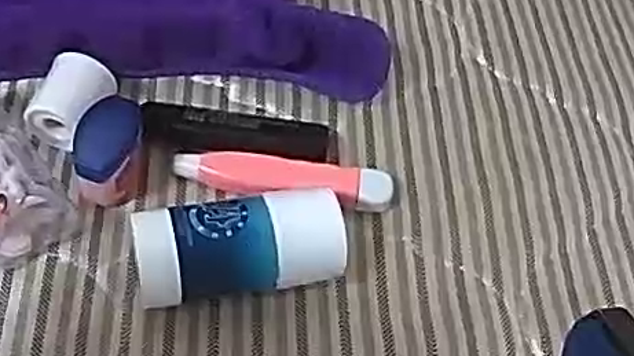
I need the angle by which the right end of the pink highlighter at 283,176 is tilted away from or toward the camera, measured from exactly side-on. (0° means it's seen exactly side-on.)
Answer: Away by 1°.
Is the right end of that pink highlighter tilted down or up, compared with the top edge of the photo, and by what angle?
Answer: Down by 6°.
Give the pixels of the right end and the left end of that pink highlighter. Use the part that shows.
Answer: 395,186 and 171,164
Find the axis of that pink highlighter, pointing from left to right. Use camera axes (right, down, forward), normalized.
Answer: (0.99, 0.10, 0.05)
